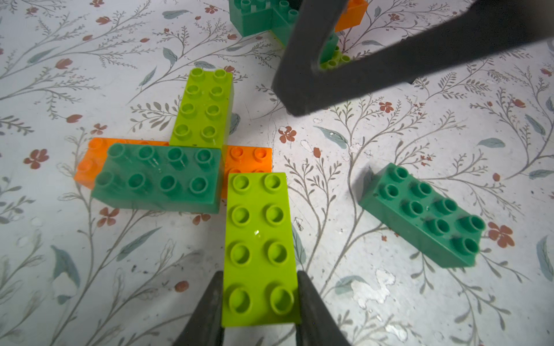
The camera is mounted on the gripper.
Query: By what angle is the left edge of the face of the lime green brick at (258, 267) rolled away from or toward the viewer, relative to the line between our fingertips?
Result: 2° toward
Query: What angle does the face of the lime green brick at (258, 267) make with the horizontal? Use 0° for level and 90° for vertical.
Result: 2°
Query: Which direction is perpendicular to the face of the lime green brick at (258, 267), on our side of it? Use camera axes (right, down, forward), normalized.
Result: (0.09, -0.47, -0.88)
